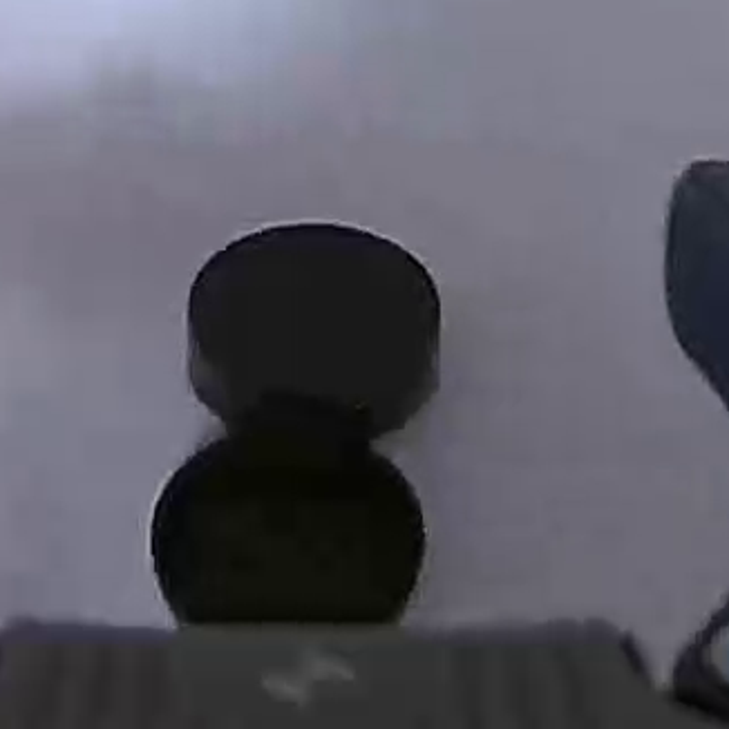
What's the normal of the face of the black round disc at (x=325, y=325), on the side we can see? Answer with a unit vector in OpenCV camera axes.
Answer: x=-0.06, y=-0.47, z=-0.88
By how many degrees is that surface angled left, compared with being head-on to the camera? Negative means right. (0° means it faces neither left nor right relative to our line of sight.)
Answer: 5
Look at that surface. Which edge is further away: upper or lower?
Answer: the upper edge
